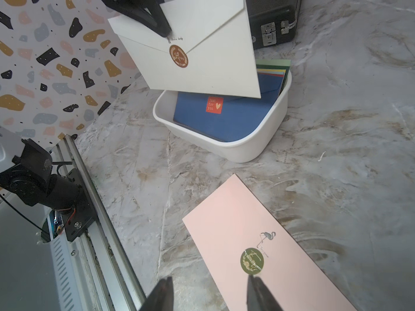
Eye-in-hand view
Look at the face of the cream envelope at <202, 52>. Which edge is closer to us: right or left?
the right edge
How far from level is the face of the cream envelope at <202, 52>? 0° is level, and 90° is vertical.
87 degrees
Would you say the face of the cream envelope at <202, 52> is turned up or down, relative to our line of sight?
down
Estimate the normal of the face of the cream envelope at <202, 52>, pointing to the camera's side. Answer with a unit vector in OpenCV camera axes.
x=-0.51, y=0.76, z=-0.40
